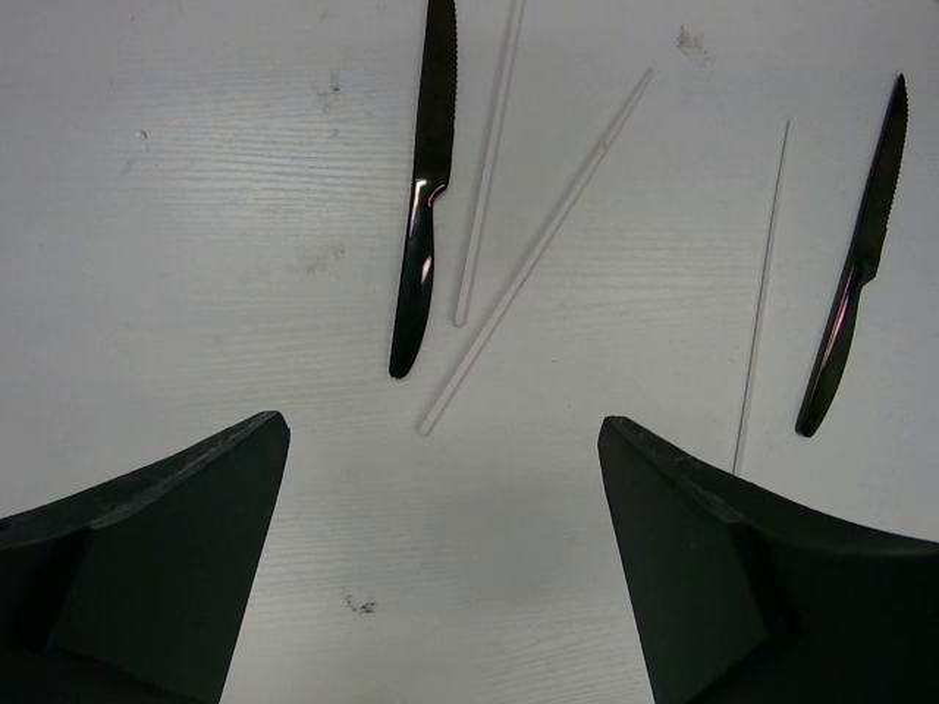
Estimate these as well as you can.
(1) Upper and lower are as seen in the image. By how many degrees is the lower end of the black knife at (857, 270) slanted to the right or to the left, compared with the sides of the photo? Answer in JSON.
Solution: {"direction": "left", "degrees": 16}
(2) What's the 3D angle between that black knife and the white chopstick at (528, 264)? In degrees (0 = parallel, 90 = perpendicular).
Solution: 18°
